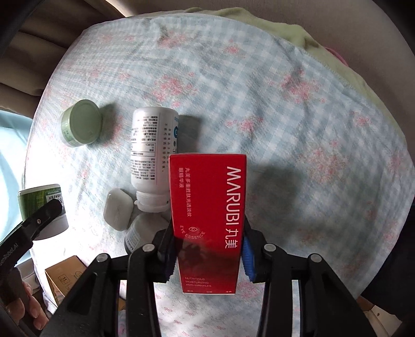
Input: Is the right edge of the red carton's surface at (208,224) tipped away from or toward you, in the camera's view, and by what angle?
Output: Toward me by 3 degrees
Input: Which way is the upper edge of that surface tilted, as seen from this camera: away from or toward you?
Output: Toward me
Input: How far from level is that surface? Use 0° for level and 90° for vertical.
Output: 10 degrees
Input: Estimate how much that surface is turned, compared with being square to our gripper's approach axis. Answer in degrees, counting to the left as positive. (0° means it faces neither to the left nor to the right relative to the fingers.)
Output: 3
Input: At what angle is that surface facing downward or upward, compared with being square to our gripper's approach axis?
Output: Upward by 6 degrees
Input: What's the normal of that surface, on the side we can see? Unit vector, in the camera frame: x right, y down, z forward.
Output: x=-0.06, y=0.10, z=-0.99
